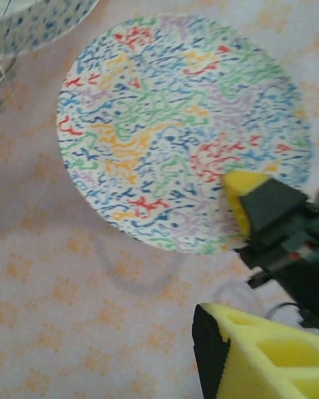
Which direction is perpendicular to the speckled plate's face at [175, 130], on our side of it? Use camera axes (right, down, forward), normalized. [0.26, -0.22, -0.94]
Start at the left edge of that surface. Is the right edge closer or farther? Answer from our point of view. Farther.
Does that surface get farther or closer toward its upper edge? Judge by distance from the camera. Farther.
